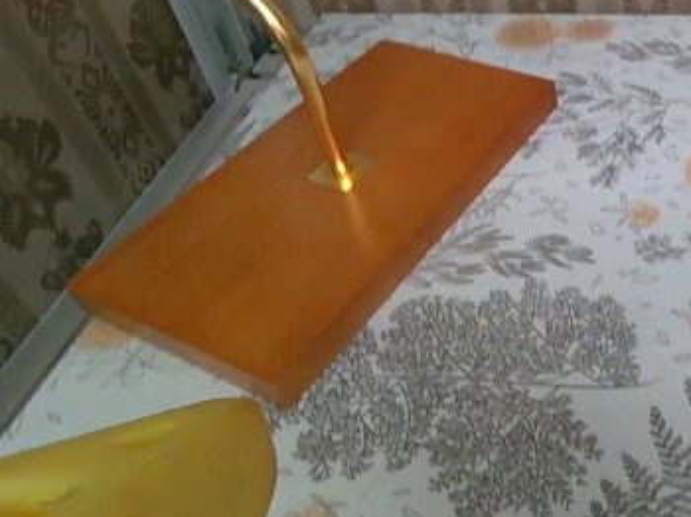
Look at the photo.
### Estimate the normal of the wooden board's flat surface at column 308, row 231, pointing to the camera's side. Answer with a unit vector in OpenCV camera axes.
(-0.26, -0.66, -0.70)

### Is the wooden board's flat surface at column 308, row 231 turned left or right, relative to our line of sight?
Left.

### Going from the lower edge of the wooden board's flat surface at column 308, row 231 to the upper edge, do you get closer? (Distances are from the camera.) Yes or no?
No.

